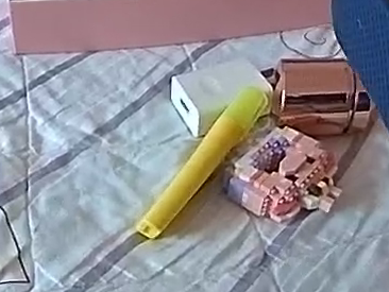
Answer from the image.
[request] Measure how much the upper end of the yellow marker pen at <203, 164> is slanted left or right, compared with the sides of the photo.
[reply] 39 degrees right
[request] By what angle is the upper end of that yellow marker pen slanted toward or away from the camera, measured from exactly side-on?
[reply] 23 degrees away from the camera
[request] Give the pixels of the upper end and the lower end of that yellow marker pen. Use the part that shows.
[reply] <261, 89> and <141, 235>
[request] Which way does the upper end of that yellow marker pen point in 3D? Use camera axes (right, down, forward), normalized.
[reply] x=0.56, y=-0.73, z=0.40
